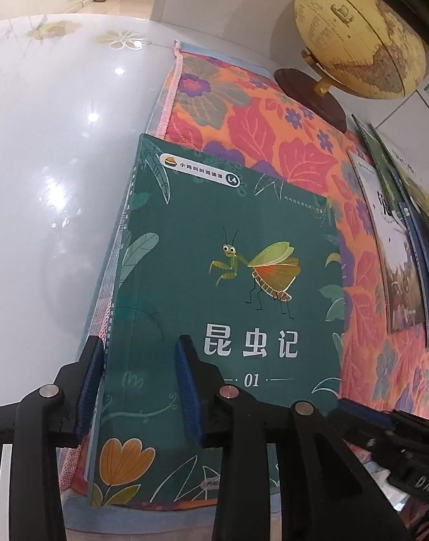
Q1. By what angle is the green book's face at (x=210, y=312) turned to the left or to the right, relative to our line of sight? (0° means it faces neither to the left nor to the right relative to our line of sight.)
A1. 24 degrees right

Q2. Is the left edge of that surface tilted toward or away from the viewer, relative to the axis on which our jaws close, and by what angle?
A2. 7 degrees toward

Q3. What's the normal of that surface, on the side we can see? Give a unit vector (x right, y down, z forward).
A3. [0.41, -0.28, -0.87]

